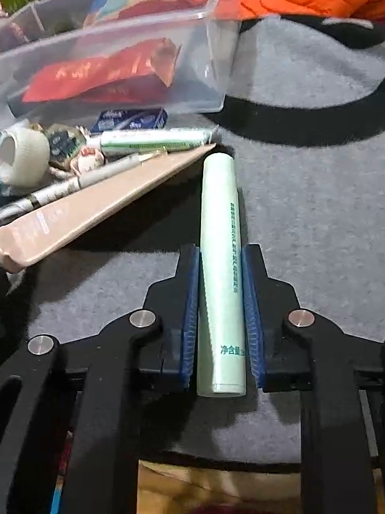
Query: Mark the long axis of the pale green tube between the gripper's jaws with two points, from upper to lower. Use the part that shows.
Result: (218, 152) and (224, 398)
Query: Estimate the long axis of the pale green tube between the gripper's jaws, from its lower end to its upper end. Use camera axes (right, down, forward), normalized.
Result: (0.04, -0.83, 0.56)
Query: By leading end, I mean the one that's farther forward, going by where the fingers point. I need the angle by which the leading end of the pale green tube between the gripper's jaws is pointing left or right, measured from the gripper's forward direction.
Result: left by 1 degree
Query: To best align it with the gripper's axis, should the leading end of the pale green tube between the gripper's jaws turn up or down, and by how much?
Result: turn it down by 26 degrees
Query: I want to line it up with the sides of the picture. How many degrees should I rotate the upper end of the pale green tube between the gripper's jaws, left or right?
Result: turn it right by 1 degree
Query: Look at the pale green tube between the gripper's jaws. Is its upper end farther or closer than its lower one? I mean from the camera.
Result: farther
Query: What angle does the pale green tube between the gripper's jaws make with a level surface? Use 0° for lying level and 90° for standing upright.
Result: 7 degrees
